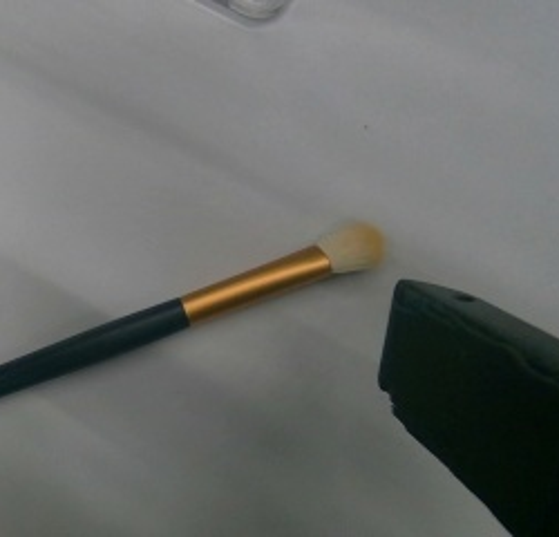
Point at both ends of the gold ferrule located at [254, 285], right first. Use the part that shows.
[327, 257] and [186, 311]

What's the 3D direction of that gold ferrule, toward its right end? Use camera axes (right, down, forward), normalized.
[0.90, -0.37, 0.23]

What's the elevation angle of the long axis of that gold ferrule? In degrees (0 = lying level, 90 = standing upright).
2 degrees

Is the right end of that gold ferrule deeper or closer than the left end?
Deeper

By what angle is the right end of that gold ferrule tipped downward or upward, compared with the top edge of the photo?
Up by 21 degrees

